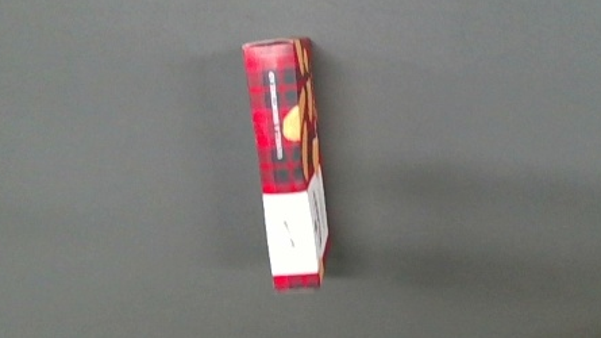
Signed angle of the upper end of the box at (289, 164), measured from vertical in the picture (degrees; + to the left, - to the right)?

7

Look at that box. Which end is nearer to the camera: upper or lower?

upper

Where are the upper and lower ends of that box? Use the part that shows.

(273, 39) and (305, 287)

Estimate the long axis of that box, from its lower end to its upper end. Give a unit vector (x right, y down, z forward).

[-0.12, -0.96, -0.25]

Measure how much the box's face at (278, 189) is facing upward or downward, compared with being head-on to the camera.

down by 17°

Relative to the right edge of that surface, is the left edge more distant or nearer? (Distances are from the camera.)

more distant

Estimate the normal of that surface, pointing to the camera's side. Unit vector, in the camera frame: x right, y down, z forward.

[-0.09, 0.26, -0.96]

